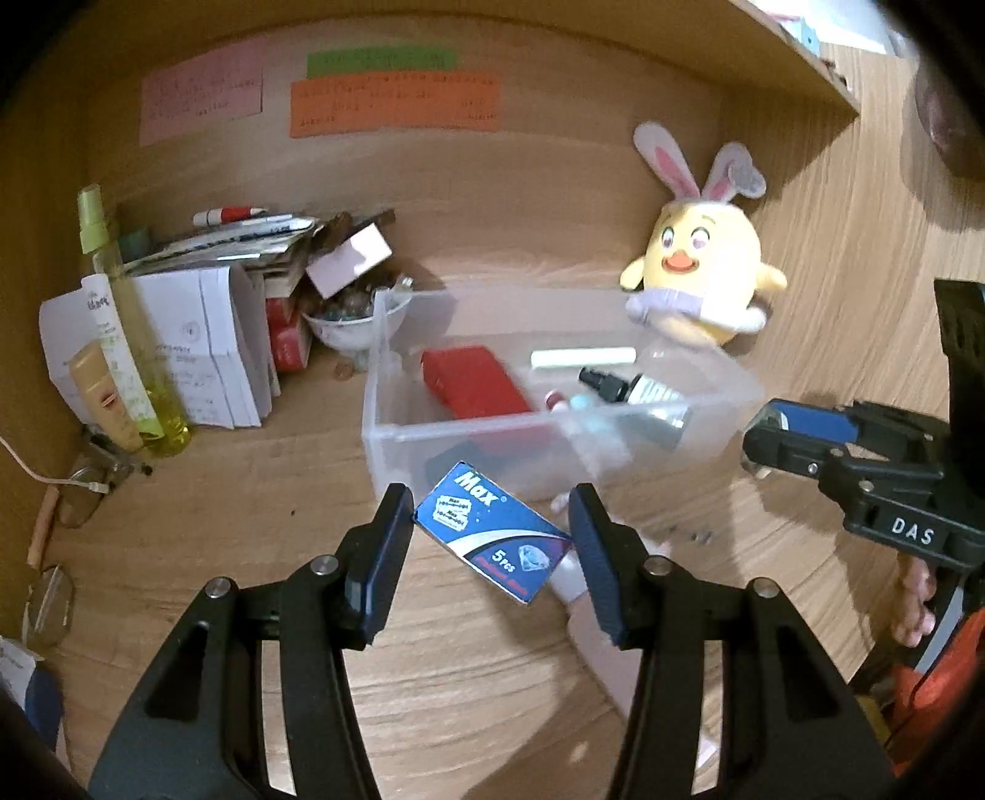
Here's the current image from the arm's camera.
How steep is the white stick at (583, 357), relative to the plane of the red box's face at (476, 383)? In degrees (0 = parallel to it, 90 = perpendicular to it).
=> 6°.
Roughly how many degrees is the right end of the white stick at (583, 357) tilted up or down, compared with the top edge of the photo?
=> Up by 3°.
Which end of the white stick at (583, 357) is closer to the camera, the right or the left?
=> Left.
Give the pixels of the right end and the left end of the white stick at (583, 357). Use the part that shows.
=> (636, 355) and (530, 360)
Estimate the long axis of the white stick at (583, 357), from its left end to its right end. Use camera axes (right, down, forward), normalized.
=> x=0.98, y=-0.08, z=0.20
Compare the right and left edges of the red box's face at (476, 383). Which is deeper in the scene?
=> Right.
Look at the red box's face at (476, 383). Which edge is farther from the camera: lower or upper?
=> Upper.
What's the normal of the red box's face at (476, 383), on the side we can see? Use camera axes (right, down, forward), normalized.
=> x=0.16, y=-0.78, z=-0.61
